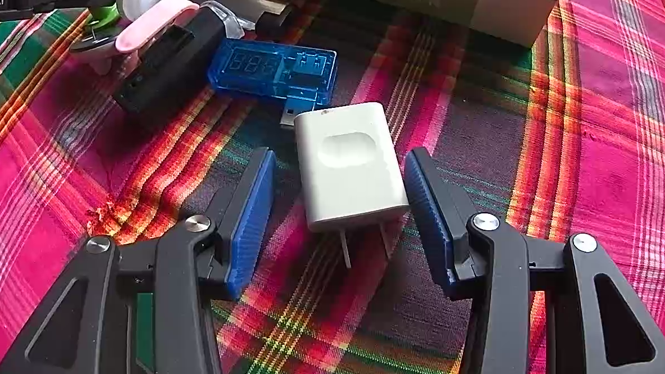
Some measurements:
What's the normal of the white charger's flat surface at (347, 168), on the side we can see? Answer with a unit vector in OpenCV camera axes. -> [-0.02, -0.29, -0.96]
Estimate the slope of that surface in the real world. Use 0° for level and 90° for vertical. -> 2°.
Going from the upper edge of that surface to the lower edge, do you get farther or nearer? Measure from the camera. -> Nearer.
